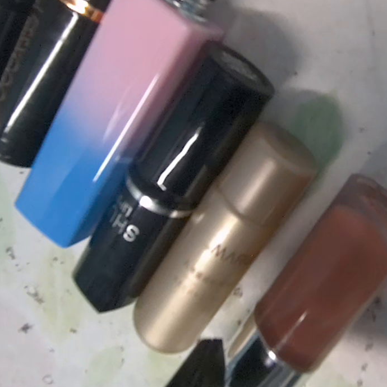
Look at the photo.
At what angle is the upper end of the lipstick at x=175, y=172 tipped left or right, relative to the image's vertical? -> right by 33°
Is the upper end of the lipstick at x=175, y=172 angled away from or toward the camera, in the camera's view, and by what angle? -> toward the camera by 32°
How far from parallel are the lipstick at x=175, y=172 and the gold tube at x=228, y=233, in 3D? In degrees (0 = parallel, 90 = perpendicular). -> 2°
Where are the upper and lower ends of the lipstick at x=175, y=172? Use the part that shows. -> x=248, y=61 and x=88, y=305
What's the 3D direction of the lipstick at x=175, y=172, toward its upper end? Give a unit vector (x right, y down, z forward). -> [0.50, -0.71, -0.49]
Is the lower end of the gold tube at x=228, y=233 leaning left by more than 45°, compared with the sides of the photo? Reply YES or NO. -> NO
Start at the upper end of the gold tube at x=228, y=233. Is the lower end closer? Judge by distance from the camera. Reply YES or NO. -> NO
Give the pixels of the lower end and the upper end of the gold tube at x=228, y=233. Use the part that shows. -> x=150, y=346 and x=294, y=138
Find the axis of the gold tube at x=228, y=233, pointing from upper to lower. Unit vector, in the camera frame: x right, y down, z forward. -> [-0.48, 0.73, 0.48]
